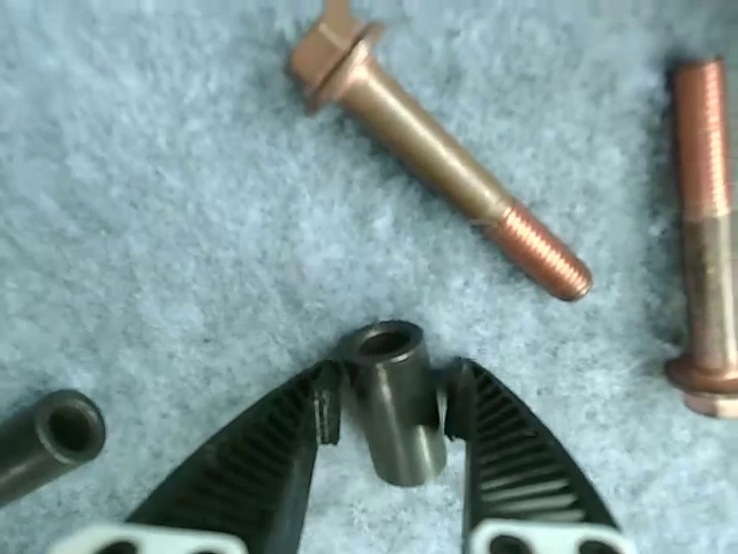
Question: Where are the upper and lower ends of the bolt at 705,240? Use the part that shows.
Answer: 703,60 and 706,415

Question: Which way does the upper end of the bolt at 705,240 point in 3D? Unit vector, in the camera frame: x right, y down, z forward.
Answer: x=-0.19, y=-0.94, z=-0.29

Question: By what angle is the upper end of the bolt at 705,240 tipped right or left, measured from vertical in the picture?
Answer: 0 degrees

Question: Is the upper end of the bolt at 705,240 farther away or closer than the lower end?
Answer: Closer

